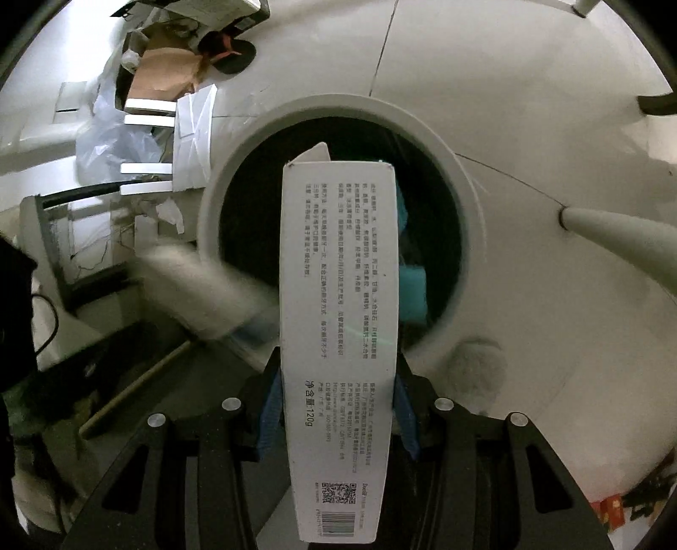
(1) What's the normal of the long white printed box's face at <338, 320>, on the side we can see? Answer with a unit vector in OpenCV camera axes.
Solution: (-0.01, -0.02, -1.00)
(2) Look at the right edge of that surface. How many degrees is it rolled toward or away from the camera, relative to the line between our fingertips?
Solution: 1 deg toward the camera
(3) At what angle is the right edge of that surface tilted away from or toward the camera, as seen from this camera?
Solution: 1 deg toward the camera
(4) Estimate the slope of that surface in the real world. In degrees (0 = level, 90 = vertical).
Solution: 26 deg
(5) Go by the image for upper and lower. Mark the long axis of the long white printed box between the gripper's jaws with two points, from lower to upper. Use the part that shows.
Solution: <334, 543> and <344, 161>
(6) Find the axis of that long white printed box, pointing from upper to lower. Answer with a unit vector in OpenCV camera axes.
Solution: (-0.02, 1.00, -0.02)
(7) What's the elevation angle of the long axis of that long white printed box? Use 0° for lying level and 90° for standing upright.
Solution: 17 deg
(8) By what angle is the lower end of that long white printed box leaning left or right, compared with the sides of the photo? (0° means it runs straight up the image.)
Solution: 2 deg left
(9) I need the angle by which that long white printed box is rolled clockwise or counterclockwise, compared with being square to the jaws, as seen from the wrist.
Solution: 1 deg clockwise
